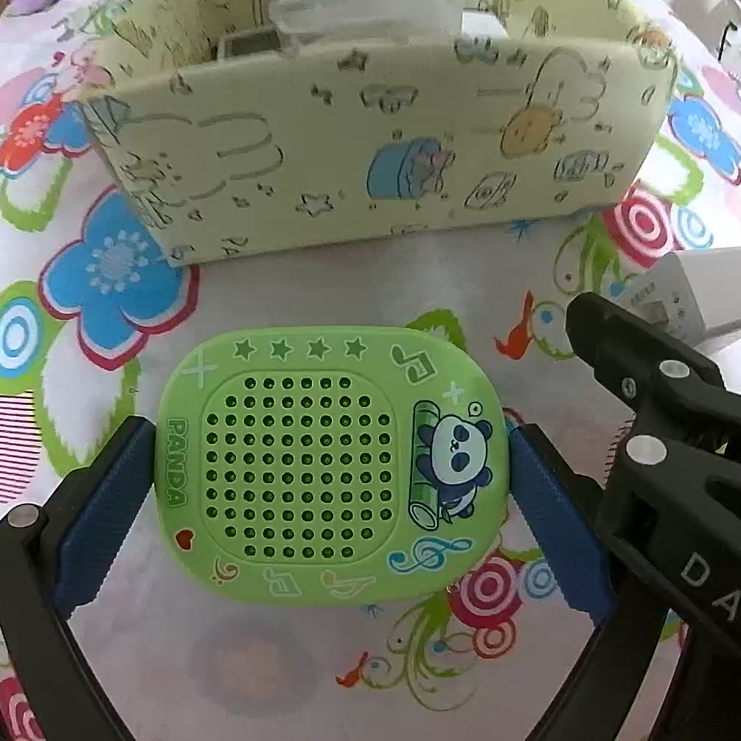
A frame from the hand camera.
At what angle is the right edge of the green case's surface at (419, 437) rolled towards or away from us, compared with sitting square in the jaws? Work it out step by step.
Normal (right, down, forward): [0.08, -0.19, -0.98]
Line between the fingertips: [0.99, 0.00, 0.11]
Result: towards us by 1 degree

